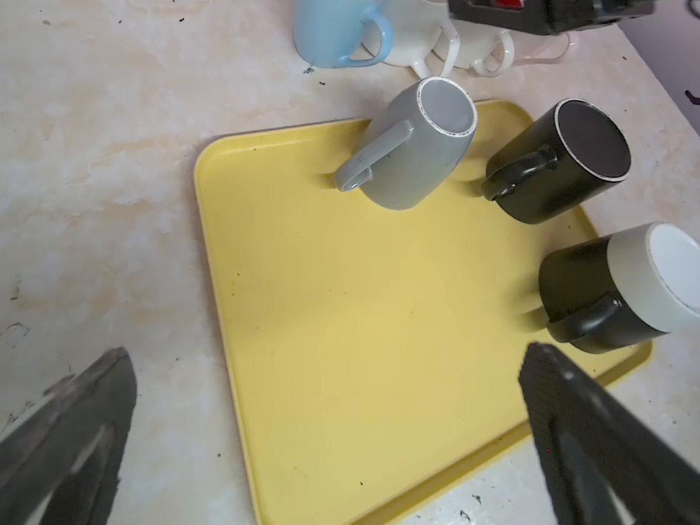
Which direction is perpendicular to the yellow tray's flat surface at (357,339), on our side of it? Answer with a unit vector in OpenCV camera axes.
[0.35, -0.27, -0.90]
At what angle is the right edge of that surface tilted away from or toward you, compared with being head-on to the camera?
21° away
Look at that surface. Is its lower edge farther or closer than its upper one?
Closer
